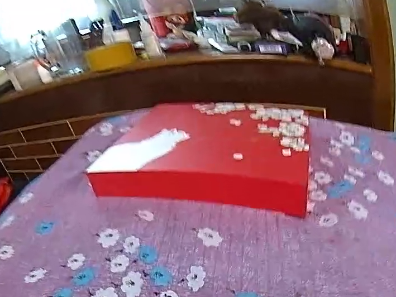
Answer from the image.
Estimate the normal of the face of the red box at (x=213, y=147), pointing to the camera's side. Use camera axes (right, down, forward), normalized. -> [-0.13, -0.90, -0.41]
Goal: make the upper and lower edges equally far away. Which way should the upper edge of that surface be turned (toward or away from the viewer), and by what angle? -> turn it toward the viewer by 65 deg
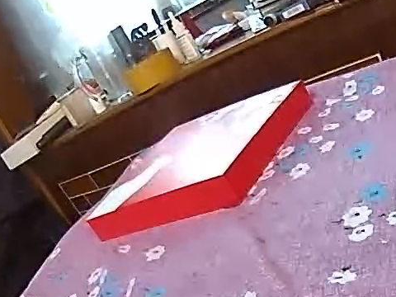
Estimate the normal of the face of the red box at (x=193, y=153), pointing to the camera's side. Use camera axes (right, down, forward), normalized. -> [-0.50, -0.82, -0.26]
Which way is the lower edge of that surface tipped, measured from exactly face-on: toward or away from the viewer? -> toward
